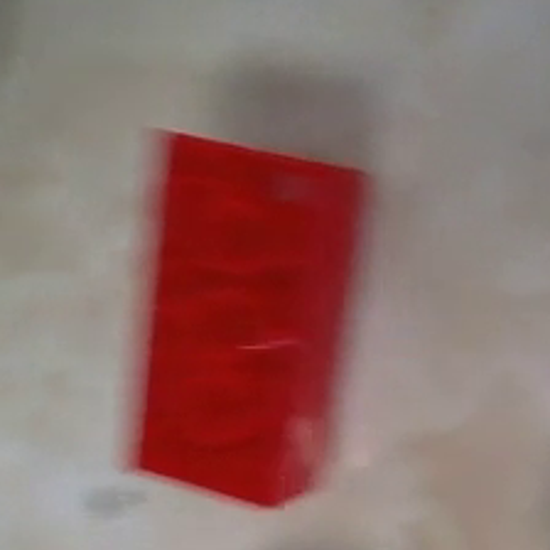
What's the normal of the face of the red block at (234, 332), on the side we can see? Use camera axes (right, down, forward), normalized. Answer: x=-0.55, y=0.06, z=-0.84
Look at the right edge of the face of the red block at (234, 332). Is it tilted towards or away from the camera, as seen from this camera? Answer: towards the camera
